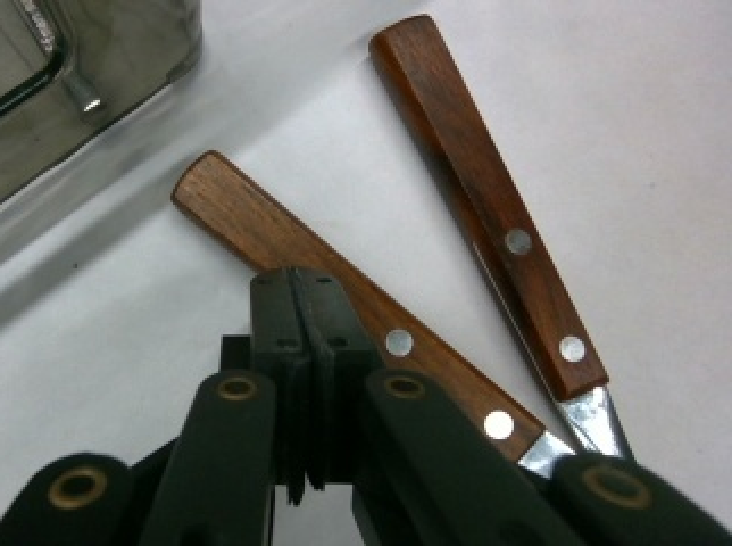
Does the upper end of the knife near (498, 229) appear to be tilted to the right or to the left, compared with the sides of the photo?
left

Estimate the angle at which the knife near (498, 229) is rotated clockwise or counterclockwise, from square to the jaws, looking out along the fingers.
CCW by 26°

